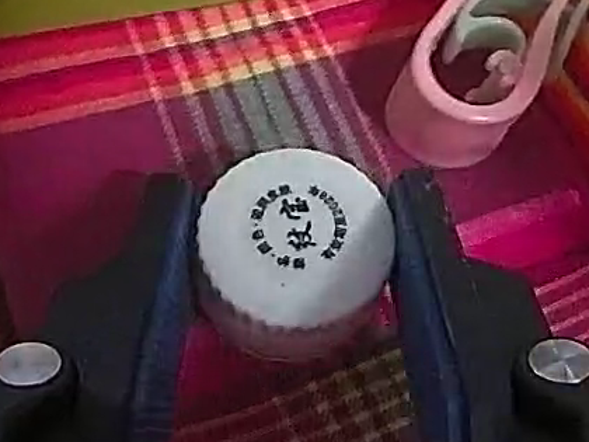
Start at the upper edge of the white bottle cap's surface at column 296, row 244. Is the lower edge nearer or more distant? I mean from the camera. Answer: Nearer.
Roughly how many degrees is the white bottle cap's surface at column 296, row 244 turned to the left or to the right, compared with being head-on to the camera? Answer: To the right by 5°.
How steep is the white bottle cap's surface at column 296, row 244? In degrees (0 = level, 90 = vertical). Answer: 6°.
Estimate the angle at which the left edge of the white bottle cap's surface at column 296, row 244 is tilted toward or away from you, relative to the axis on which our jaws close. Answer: Toward me by 4°.
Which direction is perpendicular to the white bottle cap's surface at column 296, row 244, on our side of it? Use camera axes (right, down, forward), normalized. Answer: x=0.08, y=-0.35, z=-0.93
